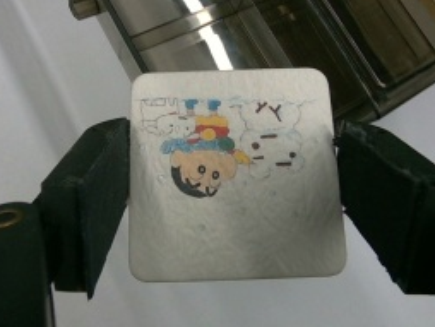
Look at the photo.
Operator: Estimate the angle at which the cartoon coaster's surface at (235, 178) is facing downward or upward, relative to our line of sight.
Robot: 2° up.
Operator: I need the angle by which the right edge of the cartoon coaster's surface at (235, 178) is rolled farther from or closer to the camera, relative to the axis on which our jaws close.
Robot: 0°.
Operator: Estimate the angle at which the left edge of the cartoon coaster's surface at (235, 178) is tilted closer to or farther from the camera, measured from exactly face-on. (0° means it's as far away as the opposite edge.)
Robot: 5° closer.
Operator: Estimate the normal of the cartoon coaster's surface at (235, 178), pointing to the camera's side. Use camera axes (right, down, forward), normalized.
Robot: [0.04, -0.07, -1.00]
